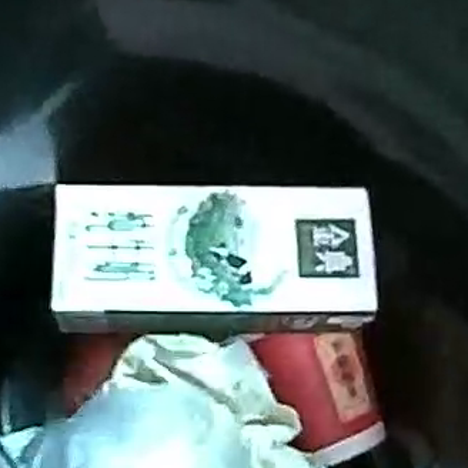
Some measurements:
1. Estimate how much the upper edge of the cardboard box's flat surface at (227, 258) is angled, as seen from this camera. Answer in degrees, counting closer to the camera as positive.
-18
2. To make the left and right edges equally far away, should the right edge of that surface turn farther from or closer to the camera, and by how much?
Turn it 7° closer to the camera
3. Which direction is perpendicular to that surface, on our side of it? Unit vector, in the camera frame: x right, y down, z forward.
[0.12, -0.33, -0.94]
